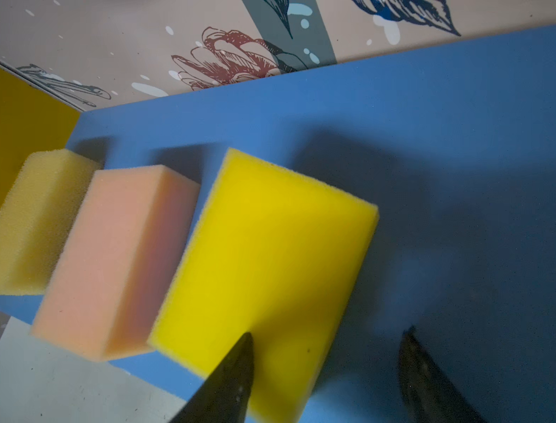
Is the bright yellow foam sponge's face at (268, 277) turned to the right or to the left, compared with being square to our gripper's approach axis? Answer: to the left
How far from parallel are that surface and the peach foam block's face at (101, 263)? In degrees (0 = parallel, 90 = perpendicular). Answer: 9 degrees
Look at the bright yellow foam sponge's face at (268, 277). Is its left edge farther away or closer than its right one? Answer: farther away
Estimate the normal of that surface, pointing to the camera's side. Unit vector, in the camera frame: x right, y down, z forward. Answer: (-0.39, -0.23, -0.89)
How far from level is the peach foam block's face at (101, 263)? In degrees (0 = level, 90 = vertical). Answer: 1 degree
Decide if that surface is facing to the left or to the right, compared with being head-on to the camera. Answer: to the left
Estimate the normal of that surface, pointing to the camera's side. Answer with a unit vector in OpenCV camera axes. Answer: (-0.51, -0.29, -0.81)
